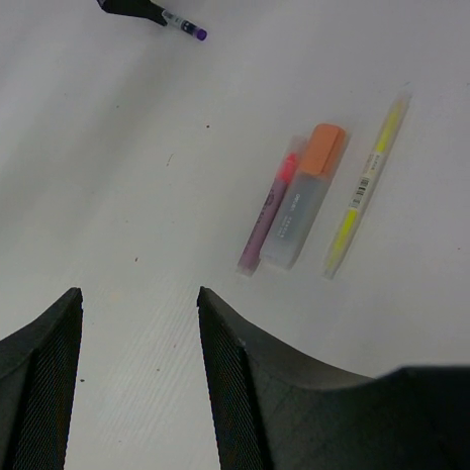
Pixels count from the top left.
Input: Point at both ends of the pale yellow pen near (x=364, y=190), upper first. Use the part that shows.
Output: (x=406, y=92) and (x=326, y=277)
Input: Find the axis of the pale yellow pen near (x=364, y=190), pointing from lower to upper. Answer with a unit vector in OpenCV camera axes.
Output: (0.40, -0.90, 0.19)
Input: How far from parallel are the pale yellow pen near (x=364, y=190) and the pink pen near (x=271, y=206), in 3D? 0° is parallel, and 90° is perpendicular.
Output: 1 degree.
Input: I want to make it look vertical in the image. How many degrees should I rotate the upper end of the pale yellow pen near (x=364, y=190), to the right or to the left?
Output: Turn it 23 degrees left.
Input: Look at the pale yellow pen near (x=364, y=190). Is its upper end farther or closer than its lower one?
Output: Farther.
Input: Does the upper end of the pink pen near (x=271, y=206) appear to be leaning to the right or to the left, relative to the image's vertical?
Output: Right.
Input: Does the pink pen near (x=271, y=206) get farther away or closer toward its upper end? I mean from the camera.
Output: Farther away.
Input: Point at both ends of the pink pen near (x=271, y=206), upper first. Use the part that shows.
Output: (x=300, y=136) and (x=243, y=272)
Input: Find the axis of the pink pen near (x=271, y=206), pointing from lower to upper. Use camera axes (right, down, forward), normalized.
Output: (0.38, -0.90, 0.21)
